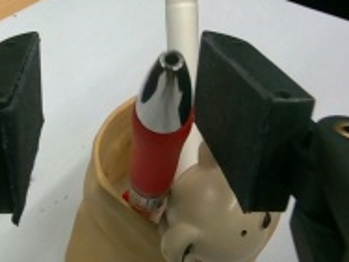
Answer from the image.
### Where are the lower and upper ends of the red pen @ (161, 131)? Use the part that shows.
(144, 213) and (177, 51)

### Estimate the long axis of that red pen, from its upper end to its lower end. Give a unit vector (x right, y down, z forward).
x=-0.12, y=0.46, z=0.88

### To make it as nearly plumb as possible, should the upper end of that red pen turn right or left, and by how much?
0°.

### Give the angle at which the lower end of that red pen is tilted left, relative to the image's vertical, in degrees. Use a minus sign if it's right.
11

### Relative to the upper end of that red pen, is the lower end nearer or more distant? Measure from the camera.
More distant.

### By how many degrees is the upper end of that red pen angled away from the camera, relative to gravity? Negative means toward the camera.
-17

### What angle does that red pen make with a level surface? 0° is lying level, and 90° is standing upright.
73°.

